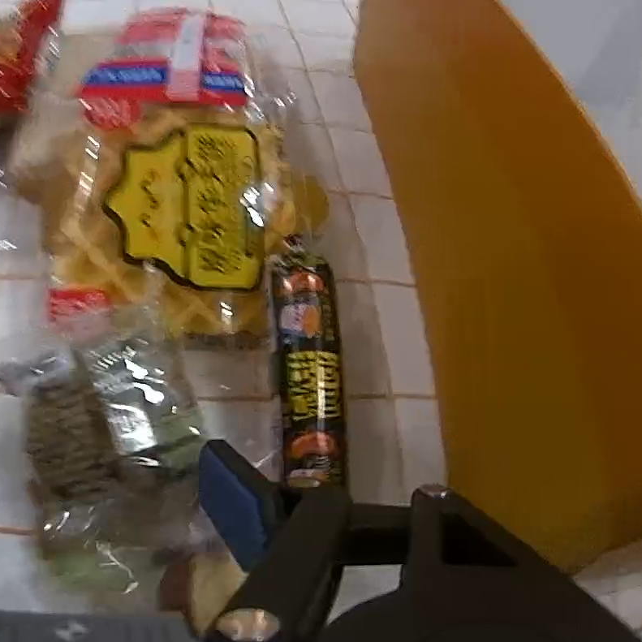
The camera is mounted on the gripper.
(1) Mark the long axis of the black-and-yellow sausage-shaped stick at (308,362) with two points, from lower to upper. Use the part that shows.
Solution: (316,487) and (294,237)
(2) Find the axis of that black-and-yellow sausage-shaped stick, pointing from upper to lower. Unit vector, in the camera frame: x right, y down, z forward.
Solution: [0.11, 0.90, -0.43]
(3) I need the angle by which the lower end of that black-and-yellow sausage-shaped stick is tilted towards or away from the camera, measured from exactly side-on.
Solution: Towards by 23 degrees
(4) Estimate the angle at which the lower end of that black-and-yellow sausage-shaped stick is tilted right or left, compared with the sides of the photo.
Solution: Right by 5 degrees
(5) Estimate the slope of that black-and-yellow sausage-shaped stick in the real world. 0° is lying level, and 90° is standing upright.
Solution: 8 degrees
